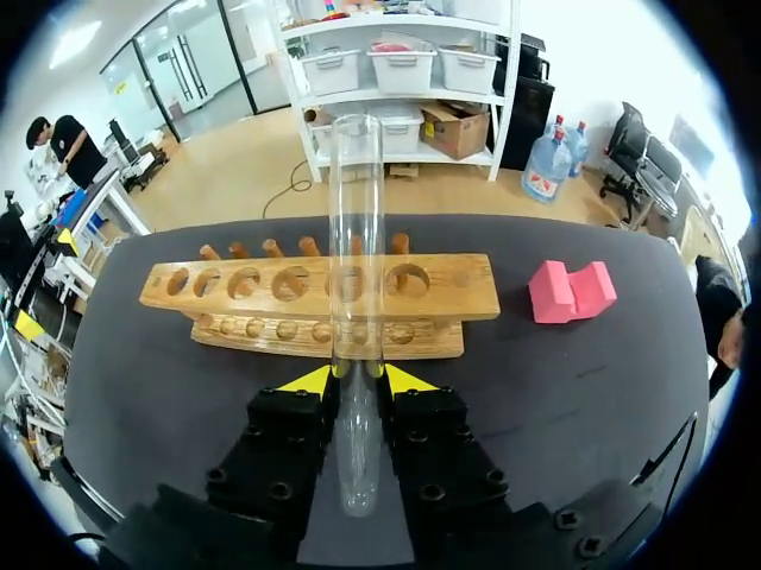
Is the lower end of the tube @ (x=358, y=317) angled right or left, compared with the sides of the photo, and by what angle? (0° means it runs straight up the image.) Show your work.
Ends: lower (x=362, y=516); upper (x=357, y=115)
Result: 1 deg right.
